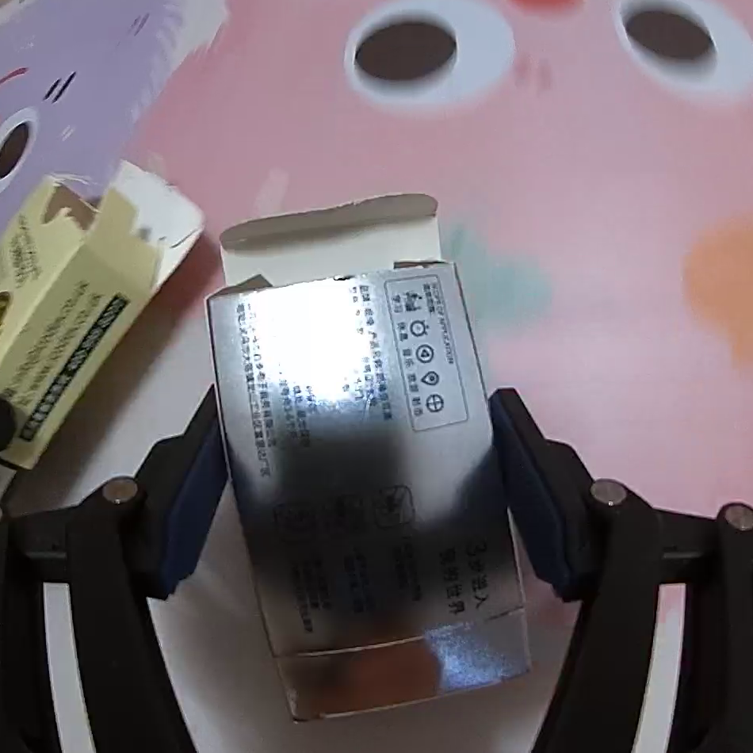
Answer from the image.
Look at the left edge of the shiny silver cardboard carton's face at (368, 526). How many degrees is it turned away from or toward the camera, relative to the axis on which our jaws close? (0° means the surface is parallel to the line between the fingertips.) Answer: toward by 2°
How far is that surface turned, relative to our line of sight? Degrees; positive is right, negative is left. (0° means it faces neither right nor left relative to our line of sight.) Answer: 3
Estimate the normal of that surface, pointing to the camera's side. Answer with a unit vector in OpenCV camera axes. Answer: [0.07, -0.31, -0.95]
